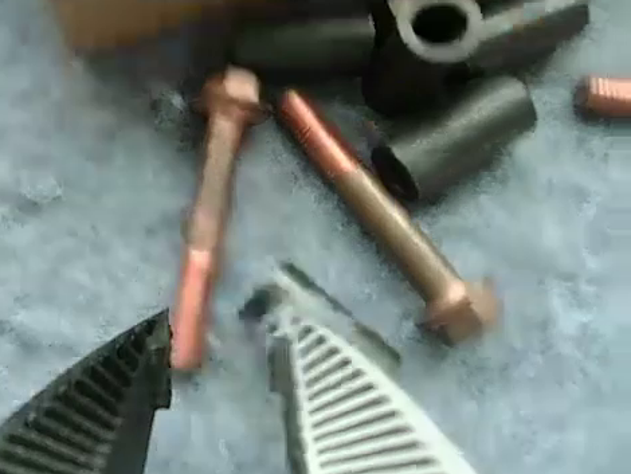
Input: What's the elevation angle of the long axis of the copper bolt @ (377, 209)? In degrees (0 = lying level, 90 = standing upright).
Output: 8 deg
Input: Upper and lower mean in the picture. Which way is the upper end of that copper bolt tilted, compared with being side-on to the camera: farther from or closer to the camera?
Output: farther
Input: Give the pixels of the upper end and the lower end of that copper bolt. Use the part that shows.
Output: (281, 96) and (481, 331)
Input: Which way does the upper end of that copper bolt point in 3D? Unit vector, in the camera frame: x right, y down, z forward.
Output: x=-0.61, y=-0.77, z=0.18
